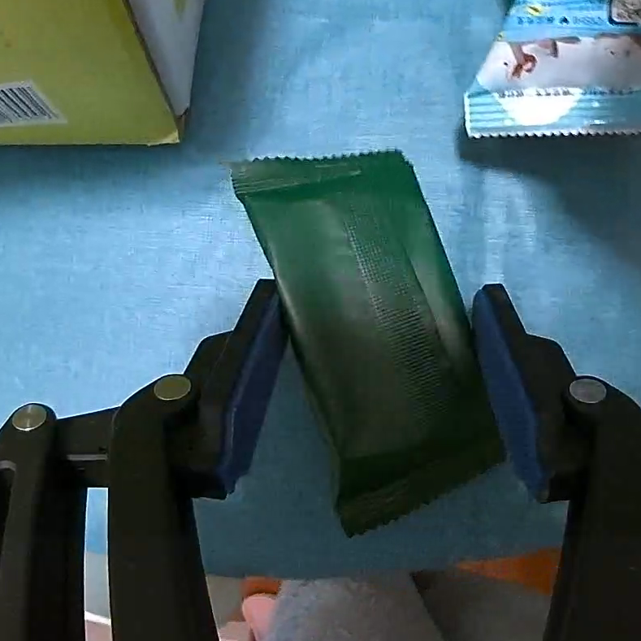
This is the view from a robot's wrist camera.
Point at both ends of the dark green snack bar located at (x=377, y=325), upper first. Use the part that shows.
(x=316, y=139) and (x=444, y=507)
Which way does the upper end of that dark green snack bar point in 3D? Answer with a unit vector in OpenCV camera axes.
[-0.31, -0.95, -0.05]
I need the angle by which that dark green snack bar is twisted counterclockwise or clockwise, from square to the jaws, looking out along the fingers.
21° counterclockwise
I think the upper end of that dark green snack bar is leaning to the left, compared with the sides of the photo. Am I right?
yes
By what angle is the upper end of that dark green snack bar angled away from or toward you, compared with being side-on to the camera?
7° toward me
